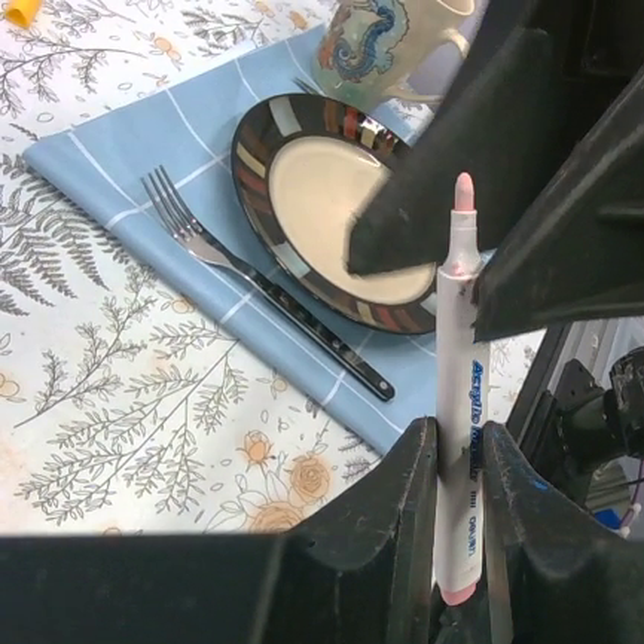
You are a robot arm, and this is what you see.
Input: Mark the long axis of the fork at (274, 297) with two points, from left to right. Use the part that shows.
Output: (135, 186) and (395, 393)
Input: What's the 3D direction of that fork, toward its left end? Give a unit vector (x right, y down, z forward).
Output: (-0.77, -0.63, -0.08)
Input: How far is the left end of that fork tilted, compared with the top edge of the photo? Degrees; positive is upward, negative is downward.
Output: 39
